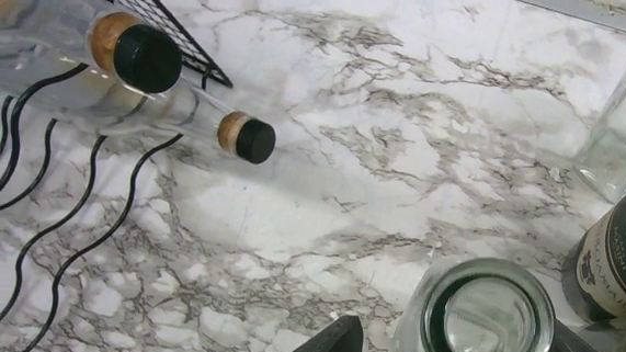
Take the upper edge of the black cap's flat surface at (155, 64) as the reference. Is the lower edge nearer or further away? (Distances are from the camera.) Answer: Further away
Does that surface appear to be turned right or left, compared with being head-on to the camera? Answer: Right
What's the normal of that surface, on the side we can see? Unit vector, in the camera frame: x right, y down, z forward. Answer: (0.70, 0.43, -0.56)
